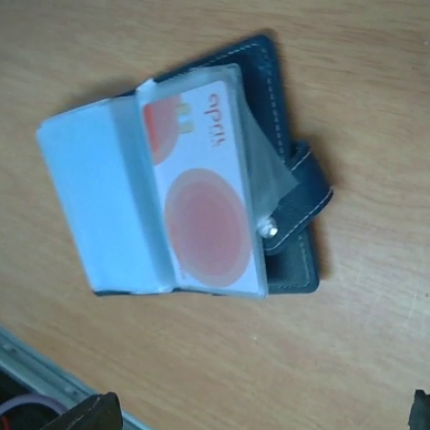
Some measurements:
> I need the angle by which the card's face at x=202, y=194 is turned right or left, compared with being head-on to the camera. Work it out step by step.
Normal (right, down, forward): x=-0.69, y=0.21, z=-0.70
Result: 46 degrees left
